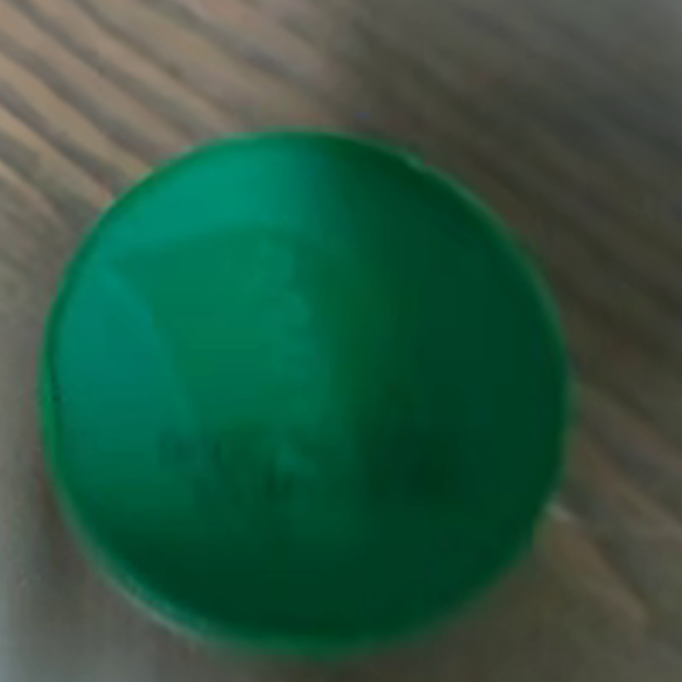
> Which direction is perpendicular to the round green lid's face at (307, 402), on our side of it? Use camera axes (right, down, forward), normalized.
x=0.18, y=-0.21, z=-0.96
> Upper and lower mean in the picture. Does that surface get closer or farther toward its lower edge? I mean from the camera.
closer
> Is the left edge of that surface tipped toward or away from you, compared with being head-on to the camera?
toward
